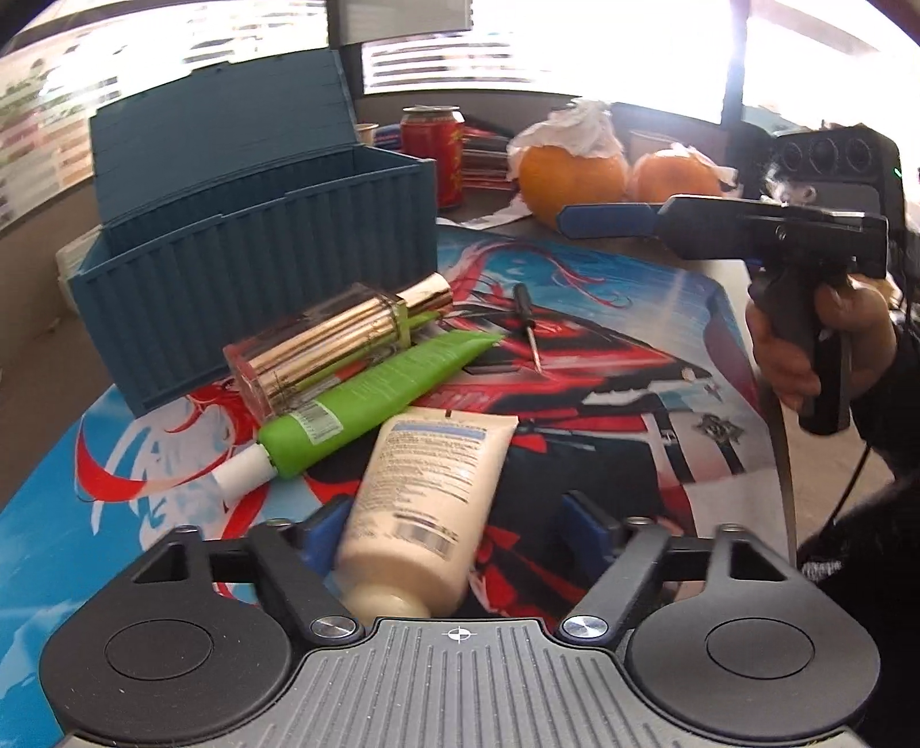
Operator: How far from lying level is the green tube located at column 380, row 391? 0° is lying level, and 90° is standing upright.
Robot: 1°
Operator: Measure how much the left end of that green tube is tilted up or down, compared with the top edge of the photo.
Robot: down by 31°
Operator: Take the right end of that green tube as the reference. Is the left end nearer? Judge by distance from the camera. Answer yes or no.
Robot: yes
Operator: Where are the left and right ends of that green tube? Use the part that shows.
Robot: column 269, row 460 and column 493, row 324
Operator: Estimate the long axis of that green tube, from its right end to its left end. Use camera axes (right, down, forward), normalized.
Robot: (-0.70, 0.45, -0.55)
